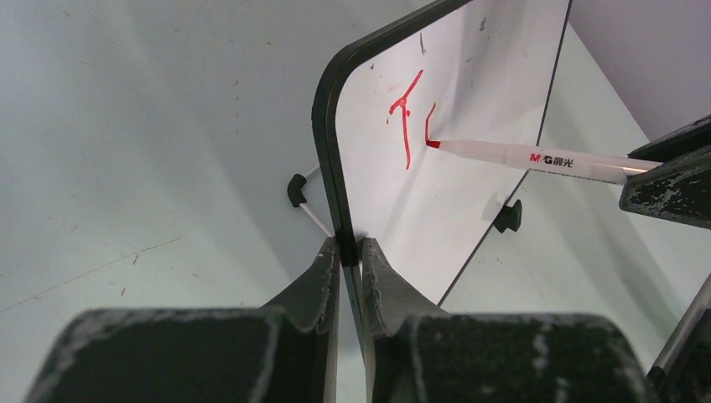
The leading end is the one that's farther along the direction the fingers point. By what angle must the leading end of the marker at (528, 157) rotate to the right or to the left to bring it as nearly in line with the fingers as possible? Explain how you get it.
Ends: left (425, 143); right (657, 176)
Axis, right to left (right, down, forward): x=-0.84, y=-0.21, z=0.50
Fingers: x=0.00, y=-0.76, z=0.65
Result: turn it to the right by 60 degrees

